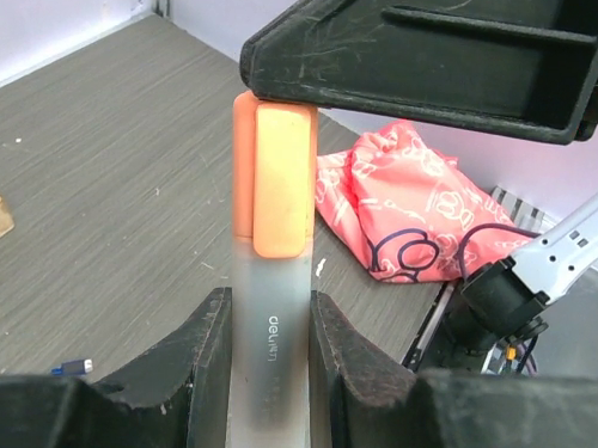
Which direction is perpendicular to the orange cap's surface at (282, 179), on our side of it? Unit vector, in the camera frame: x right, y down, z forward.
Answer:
x=0.24, y=0.16, z=-0.96
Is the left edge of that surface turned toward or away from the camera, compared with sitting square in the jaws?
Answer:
Toward.
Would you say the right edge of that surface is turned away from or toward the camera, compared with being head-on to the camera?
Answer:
Away.
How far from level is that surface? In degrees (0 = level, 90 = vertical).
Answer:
47 degrees.
